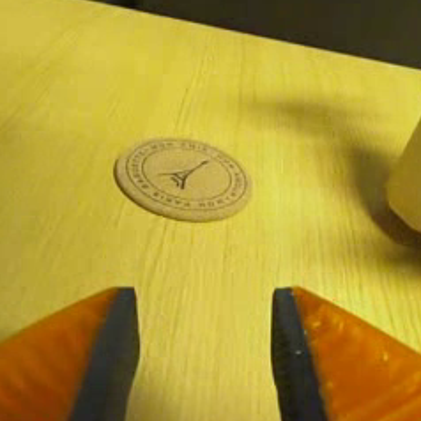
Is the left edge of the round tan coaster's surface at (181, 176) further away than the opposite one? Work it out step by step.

Normal (right, down, forward): [0.21, -0.73, -0.65]
Result: nope

